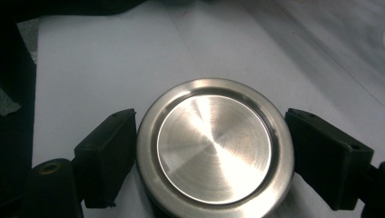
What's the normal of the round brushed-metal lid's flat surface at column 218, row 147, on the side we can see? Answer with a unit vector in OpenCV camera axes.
(-0.03, -0.50, -0.86)
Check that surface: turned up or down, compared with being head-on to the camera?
Up
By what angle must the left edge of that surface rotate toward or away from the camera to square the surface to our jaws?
Turn it toward the camera by 2°
